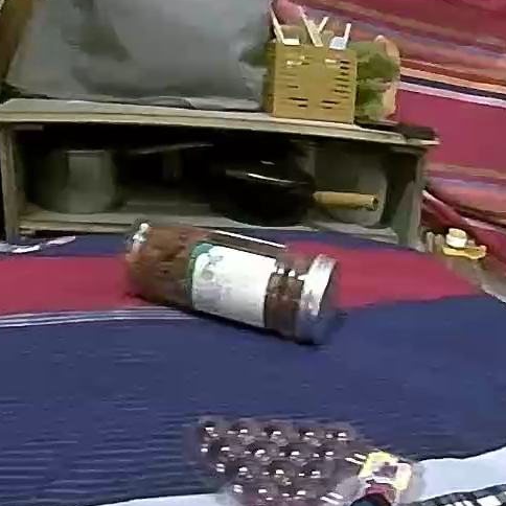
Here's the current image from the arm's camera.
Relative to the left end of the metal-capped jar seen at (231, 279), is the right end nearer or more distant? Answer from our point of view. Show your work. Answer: Ends: right (336, 308); left (126, 251)
Axis, left to right (right, down, forward): [0.91, 0.22, -0.35]
Result: Nearer.
